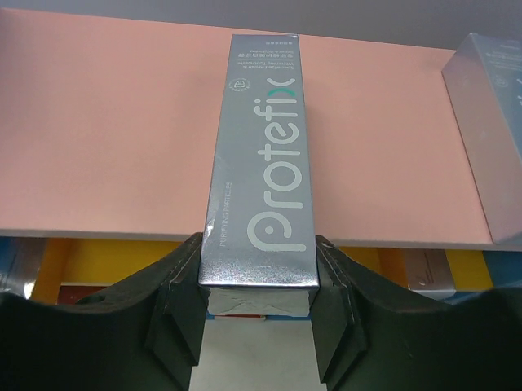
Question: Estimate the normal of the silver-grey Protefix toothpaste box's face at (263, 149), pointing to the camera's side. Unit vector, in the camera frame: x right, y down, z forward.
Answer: [0.00, -0.56, -0.83]

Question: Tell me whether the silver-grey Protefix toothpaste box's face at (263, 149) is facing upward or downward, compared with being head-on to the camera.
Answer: up

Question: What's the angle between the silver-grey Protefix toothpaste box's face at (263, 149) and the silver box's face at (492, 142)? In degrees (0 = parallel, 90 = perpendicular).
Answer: 80 deg

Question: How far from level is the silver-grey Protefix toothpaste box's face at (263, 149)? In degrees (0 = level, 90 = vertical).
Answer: 9 deg

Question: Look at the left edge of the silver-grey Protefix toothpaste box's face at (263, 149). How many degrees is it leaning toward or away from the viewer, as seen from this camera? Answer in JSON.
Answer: {"direction": "none", "degrees": 0}

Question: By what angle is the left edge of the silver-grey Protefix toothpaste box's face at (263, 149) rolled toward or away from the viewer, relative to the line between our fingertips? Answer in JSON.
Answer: {"direction": "away", "degrees": 1}

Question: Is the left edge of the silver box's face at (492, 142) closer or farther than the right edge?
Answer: farther

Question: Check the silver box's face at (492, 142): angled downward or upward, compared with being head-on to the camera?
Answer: up

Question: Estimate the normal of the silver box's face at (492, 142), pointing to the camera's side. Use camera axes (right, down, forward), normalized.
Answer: [-0.98, -0.15, -0.11]

